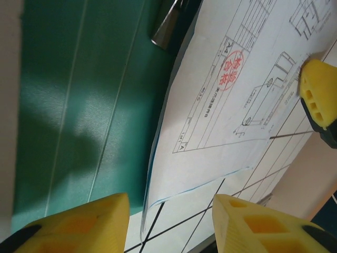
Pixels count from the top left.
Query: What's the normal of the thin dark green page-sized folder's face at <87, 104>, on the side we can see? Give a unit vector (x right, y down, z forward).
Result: x=0.64, y=0.50, z=-0.59
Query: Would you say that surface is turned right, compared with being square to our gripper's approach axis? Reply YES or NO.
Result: YES
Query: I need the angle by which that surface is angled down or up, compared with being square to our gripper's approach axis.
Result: 14 deg down
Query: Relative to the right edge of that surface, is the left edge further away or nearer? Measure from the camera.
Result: nearer
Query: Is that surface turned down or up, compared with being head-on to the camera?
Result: down
